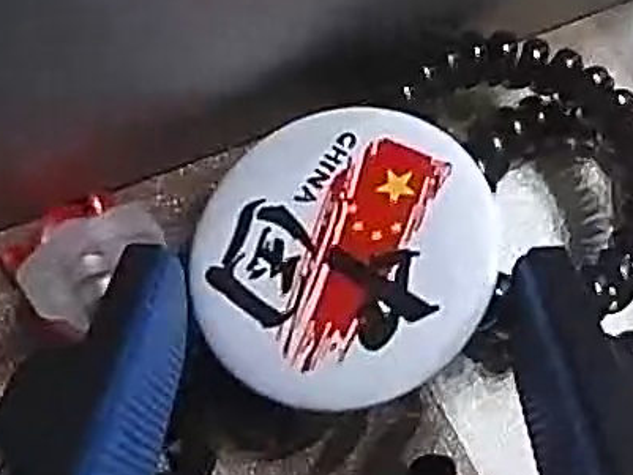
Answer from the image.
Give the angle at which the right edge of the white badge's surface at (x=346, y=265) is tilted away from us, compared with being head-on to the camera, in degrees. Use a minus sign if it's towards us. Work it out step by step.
Normal (right, down, forward): x=-0.07, y=-0.17, z=-0.98
Result: -2
